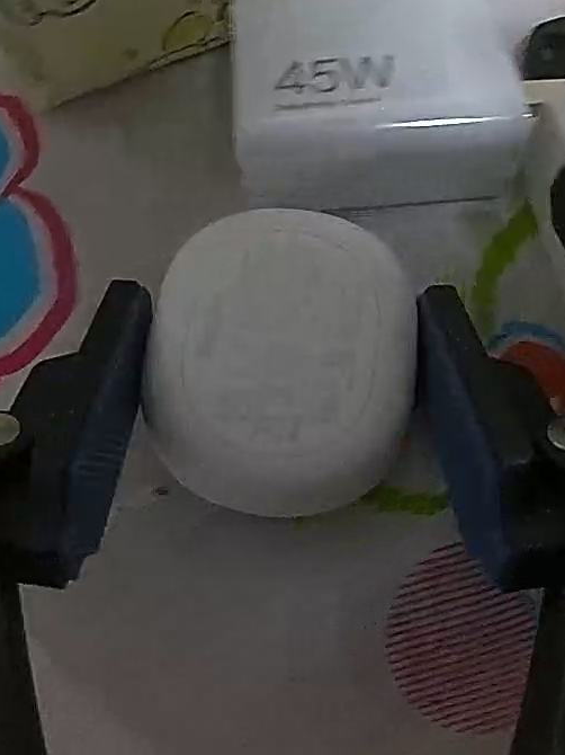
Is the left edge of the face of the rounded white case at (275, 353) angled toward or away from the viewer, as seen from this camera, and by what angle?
3 deg away from the viewer
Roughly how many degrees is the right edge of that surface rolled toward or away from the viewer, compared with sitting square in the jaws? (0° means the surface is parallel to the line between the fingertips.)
3 deg toward the viewer
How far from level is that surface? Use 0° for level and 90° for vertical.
0 deg
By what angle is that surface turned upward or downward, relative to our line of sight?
18 deg upward
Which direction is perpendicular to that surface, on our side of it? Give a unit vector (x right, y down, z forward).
x=-0.04, y=-0.28, z=-0.96
